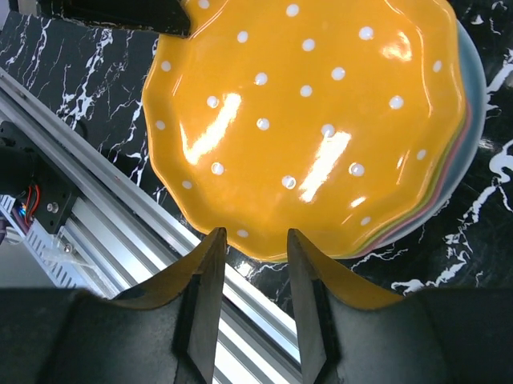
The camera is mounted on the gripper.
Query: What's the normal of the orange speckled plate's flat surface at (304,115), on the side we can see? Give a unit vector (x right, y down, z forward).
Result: x=-0.34, y=0.04, z=-0.94
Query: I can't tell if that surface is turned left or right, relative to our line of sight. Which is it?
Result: Left
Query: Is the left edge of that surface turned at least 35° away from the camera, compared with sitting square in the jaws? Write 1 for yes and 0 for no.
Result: 0
